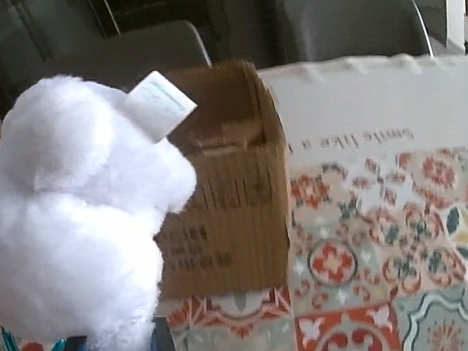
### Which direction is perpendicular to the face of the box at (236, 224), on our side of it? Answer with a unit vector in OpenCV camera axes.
x=0.08, y=0.63, z=-0.78

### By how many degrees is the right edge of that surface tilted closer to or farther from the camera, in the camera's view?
6° farther.

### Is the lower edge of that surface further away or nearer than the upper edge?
Further away.

